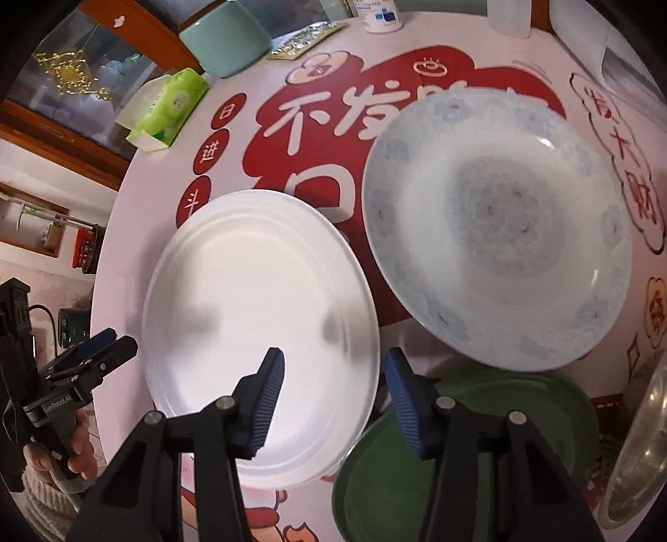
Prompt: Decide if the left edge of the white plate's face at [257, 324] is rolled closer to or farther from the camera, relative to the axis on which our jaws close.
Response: farther

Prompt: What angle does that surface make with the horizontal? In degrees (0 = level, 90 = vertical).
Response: 2°

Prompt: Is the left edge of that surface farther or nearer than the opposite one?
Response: farther

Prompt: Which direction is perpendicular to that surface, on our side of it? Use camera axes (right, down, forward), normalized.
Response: (-0.32, -0.18, -0.93)

